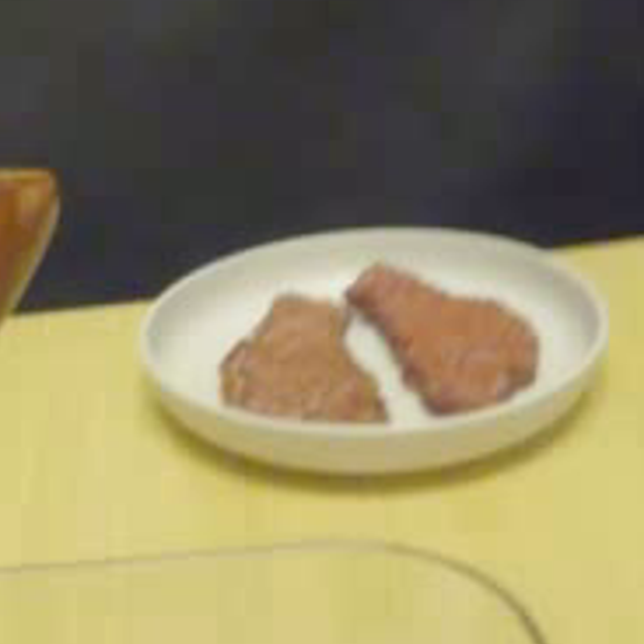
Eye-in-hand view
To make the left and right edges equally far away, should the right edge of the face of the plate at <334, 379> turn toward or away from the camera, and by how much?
turn it 6° away from the camera

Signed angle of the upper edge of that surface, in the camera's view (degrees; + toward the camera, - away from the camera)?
-57

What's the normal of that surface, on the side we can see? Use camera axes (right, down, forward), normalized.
x=-0.07, y=-0.87, z=-0.49

